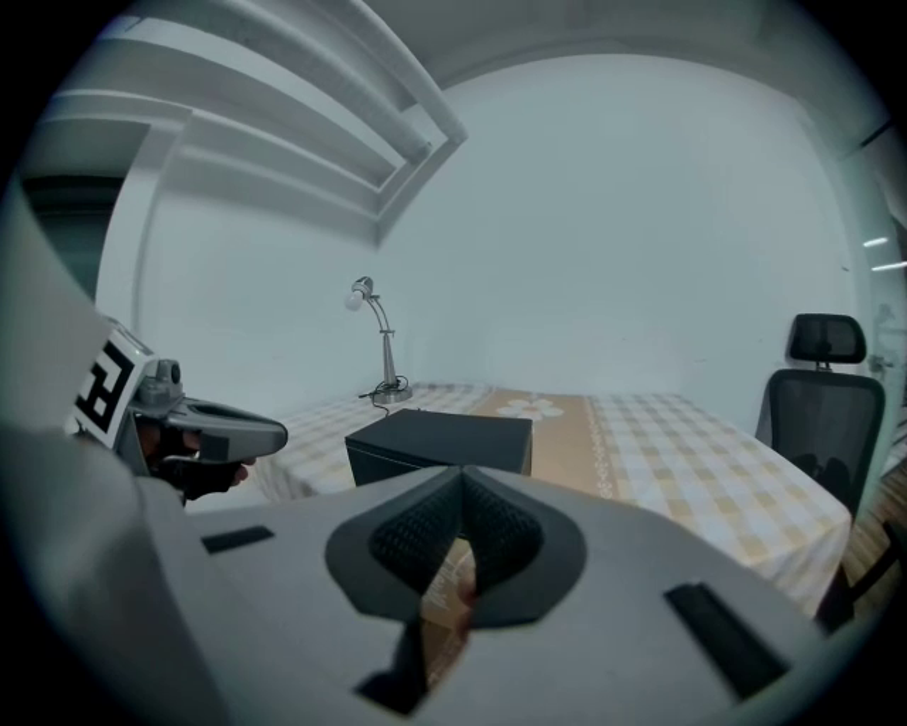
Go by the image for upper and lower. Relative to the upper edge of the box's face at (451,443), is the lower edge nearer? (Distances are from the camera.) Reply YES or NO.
YES

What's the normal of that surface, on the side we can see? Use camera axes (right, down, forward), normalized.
x=-0.06, y=-0.99, z=-0.11

